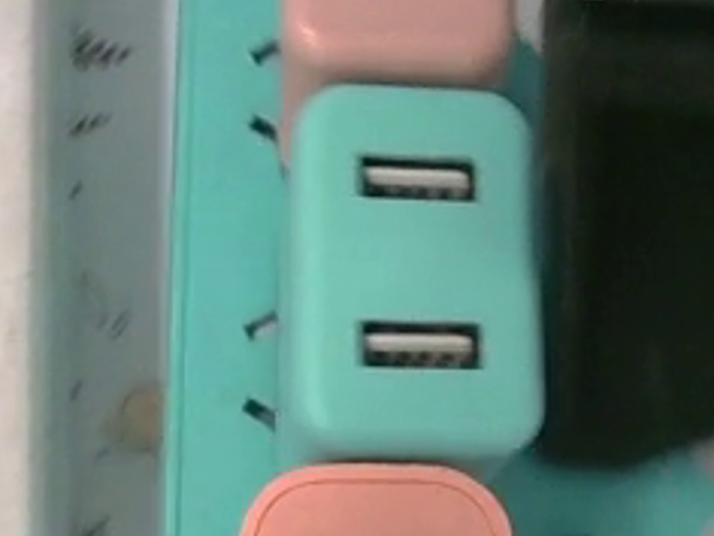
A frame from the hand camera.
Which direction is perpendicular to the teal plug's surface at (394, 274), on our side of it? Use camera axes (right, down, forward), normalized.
x=0.04, y=-0.31, z=-0.95
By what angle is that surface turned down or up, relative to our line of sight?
up by 18°
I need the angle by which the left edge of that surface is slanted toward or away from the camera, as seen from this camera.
toward by 4°
